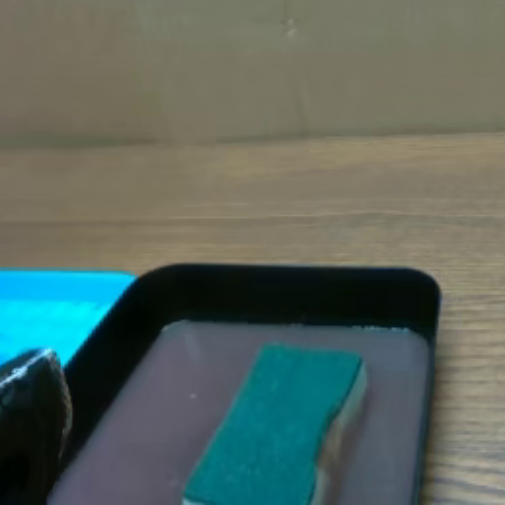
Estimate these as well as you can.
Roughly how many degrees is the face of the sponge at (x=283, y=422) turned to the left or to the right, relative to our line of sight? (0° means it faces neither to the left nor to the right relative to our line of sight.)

Left by 13 degrees.

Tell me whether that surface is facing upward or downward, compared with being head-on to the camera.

Up.

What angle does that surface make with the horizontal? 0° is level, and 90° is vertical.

0 degrees.

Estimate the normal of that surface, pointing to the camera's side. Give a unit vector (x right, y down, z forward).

[-0.18, -0.83, -0.53]

